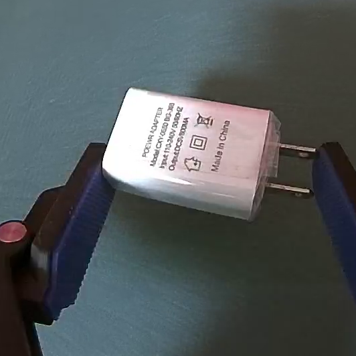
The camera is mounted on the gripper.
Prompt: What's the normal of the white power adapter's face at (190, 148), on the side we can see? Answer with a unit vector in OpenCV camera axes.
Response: (-0.13, -0.23, -0.96)

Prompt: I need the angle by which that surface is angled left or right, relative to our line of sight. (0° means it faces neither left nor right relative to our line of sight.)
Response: 6° left

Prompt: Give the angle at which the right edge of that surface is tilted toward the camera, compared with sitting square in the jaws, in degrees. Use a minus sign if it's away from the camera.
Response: 3

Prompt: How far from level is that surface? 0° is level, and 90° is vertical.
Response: 12°

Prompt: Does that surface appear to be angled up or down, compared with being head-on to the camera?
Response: up

